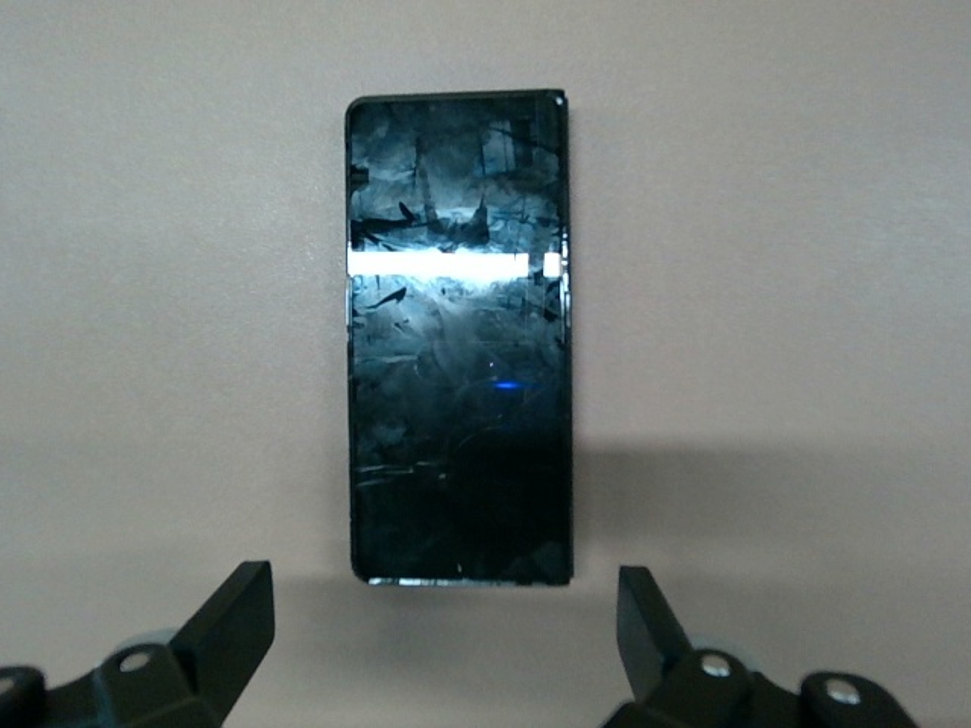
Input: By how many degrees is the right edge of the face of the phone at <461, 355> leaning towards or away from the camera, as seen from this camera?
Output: towards by 5°
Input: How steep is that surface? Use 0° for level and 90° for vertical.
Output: 1°
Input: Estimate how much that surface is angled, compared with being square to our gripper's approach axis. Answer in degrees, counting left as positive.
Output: 3
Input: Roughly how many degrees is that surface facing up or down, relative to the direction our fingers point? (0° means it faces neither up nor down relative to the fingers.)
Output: up by 6°
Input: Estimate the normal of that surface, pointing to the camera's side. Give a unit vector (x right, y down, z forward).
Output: (-0.06, 0.02, -1.00)
